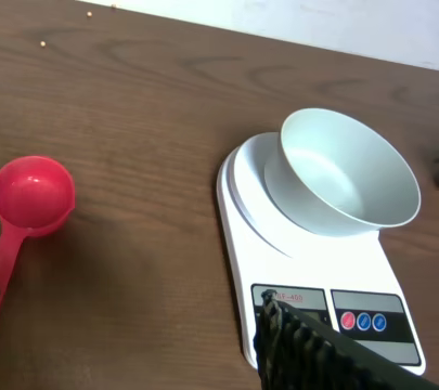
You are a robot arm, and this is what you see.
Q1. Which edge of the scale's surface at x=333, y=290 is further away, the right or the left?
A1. right

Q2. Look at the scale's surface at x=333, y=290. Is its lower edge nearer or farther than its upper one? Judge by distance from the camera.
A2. nearer

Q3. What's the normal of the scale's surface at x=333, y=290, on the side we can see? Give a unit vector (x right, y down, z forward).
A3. x=0.47, y=-0.43, z=-0.77

